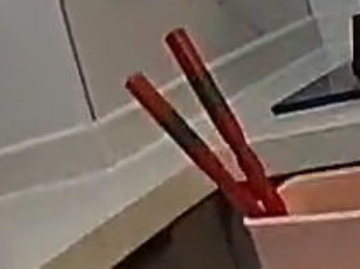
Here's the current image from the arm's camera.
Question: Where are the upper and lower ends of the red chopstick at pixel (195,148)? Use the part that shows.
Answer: (130,75) and (261,221)

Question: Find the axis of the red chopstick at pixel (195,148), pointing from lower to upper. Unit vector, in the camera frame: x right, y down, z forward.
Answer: (-0.67, -0.73, -0.16)

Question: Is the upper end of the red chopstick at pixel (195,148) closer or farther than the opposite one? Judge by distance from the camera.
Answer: closer

